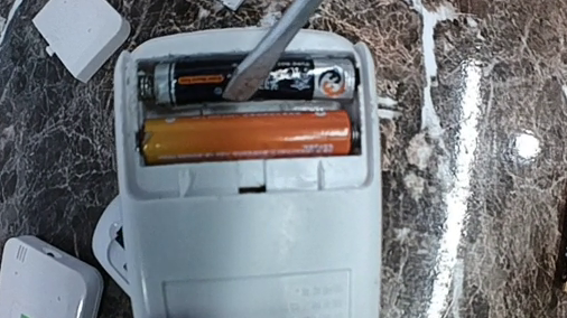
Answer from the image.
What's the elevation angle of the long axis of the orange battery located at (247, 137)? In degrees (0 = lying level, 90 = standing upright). 11°.
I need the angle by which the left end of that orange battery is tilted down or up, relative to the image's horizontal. 4° down.
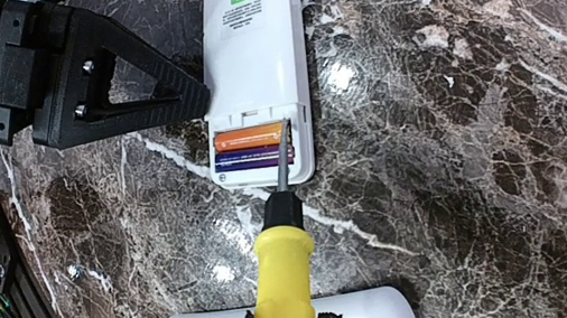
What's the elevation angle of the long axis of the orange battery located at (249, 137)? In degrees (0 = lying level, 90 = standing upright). 0°.
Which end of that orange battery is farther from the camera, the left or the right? The left end.
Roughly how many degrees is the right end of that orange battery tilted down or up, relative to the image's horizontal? 9° up.
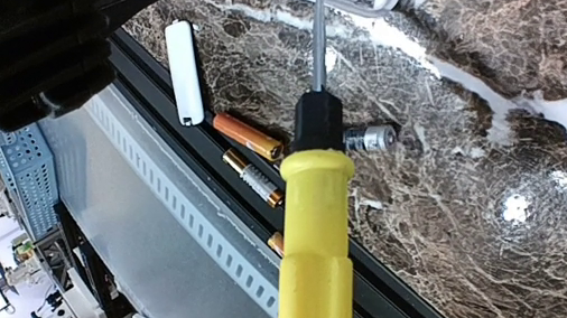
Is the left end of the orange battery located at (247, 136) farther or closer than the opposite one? Farther.
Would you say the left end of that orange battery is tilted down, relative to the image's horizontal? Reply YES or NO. NO
